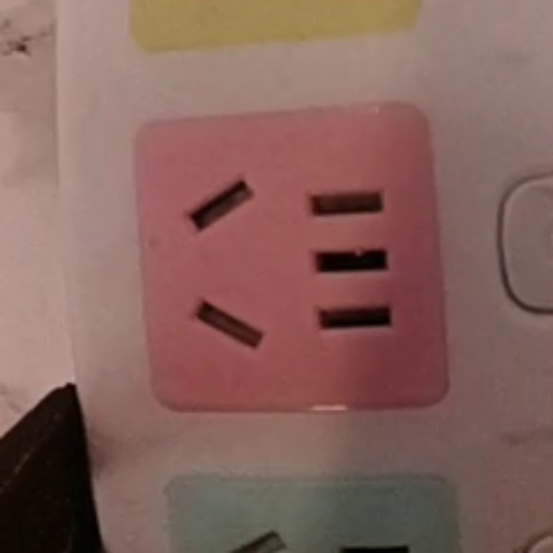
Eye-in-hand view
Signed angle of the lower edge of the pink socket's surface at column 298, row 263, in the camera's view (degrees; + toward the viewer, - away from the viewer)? -7
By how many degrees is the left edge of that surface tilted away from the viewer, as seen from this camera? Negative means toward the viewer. 12
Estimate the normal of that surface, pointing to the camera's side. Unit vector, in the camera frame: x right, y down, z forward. [-0.24, 0.14, -0.96]
